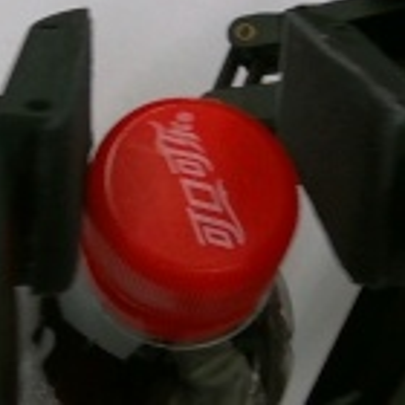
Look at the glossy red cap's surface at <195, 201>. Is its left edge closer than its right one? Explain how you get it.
Normal (right, down, forward): [0.18, -0.51, -0.84]
Result: Yes.

